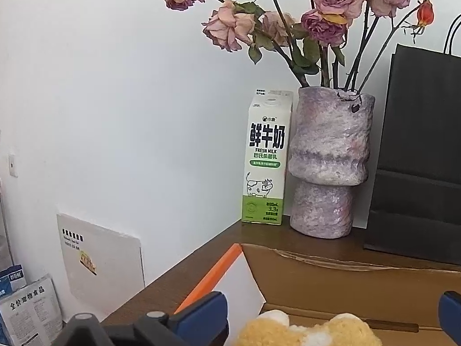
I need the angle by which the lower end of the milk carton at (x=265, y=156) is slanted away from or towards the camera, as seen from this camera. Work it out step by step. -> Ends: lower (x=260, y=223); upper (x=272, y=89)
Axis, upper to lower (right, down, forward): [-0.05, 0.98, 0.17]
Result: Away by 7 degrees
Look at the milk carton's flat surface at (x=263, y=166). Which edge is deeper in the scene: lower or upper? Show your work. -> Normal (right, down, forward): [-0.23, 0.16, -0.96]
Result: Lower
